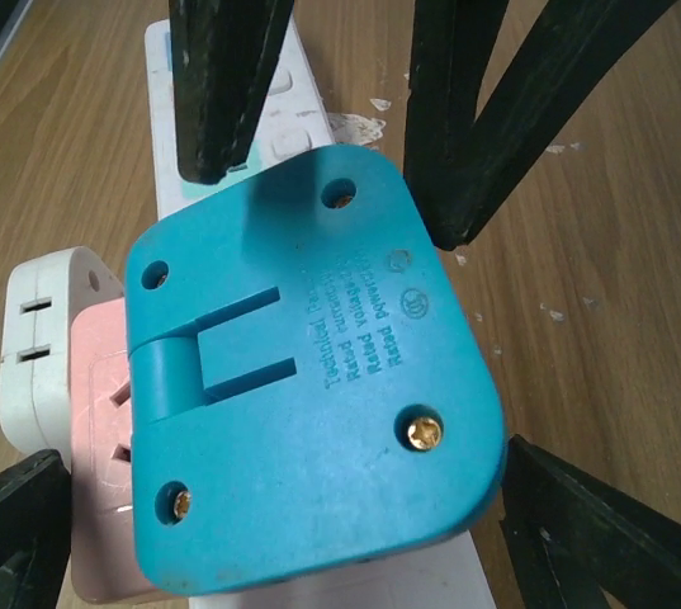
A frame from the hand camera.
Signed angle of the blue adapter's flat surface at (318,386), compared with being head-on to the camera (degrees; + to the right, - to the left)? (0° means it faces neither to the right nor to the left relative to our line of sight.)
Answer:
-19
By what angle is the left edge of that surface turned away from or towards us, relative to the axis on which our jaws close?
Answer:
Away from us by 21°
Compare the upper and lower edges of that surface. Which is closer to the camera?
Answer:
The lower edge
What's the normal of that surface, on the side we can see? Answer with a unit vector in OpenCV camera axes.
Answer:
(-0.28, -0.43, -0.86)
